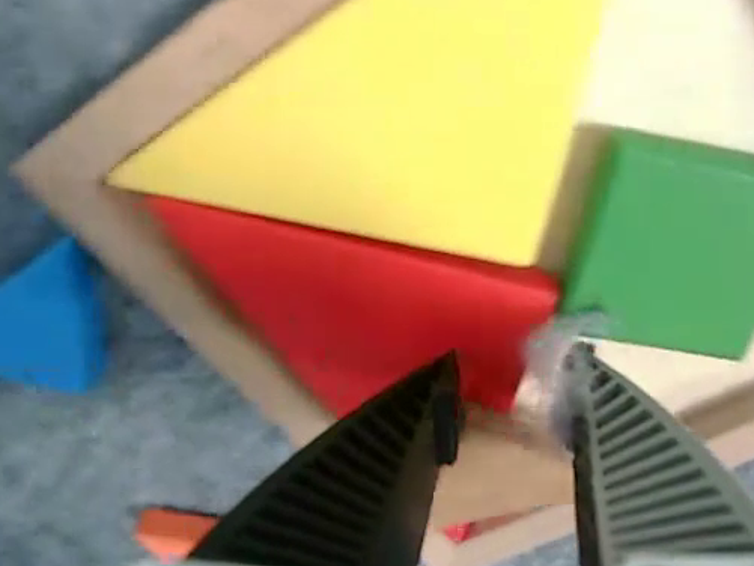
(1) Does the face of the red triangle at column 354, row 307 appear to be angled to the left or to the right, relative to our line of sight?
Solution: Left.
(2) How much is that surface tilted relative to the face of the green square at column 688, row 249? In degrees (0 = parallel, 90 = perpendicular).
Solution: 3 deg.
